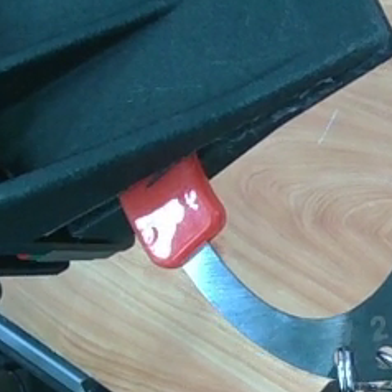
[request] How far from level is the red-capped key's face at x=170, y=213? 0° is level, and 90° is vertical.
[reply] 18°
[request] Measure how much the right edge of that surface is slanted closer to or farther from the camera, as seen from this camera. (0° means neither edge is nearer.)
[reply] closer by 25°
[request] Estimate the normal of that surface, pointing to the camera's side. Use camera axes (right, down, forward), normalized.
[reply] (-0.39, -0.01, -0.92)
